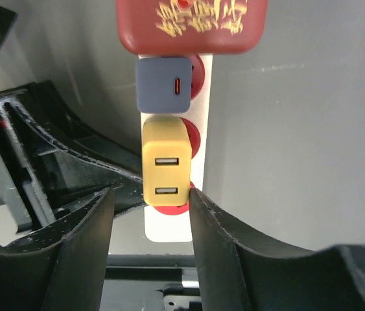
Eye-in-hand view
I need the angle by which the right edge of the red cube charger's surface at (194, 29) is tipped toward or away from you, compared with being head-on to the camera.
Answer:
Away from me by 2°
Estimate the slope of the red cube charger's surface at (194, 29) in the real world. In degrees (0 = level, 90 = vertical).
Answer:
3°
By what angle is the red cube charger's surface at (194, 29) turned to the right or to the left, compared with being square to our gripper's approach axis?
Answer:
To the left by 6°
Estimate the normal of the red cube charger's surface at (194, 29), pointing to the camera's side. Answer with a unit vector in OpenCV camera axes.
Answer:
(-0.01, 0.46, -0.89)
